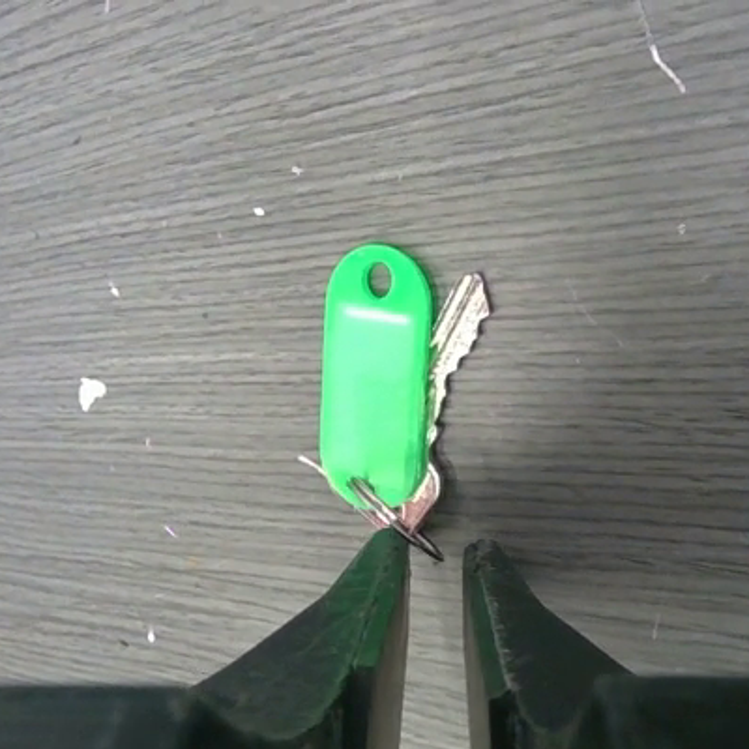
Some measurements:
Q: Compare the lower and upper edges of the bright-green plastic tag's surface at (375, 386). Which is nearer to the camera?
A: Upper.
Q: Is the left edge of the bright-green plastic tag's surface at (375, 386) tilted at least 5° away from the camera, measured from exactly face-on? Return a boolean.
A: True
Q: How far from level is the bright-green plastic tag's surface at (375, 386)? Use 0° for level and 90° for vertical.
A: 4°.
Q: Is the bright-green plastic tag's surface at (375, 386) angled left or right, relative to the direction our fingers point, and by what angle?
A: Left by 28°.
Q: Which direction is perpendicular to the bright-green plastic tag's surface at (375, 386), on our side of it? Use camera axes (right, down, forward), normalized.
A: x=-0.48, y=0.18, z=-0.86
